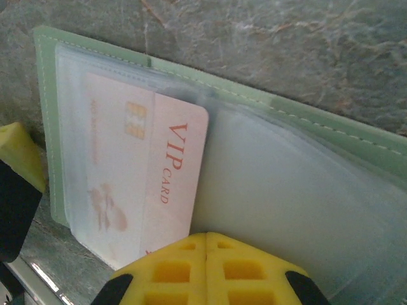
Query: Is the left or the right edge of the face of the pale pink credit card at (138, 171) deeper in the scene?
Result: the left edge
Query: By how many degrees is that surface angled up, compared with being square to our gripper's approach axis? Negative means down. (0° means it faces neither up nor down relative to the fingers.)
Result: 10
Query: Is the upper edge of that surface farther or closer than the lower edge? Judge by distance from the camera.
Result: closer
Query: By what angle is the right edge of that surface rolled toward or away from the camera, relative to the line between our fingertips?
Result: 29° toward the camera
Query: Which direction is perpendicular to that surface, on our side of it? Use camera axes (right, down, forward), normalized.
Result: x=-0.50, y=0.25, z=-0.83
